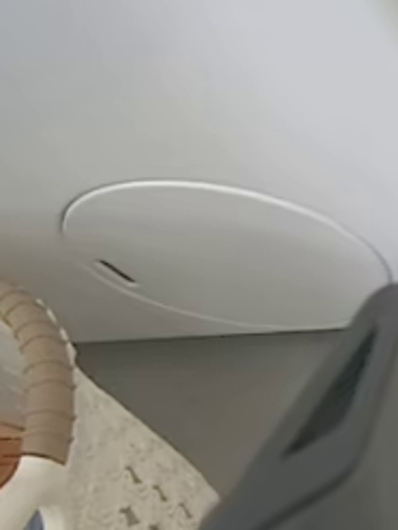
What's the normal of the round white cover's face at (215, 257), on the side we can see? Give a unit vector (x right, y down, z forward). x=-0.24, y=0.88, z=-0.41
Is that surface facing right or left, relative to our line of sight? left
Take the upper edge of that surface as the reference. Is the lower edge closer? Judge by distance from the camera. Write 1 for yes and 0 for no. 0
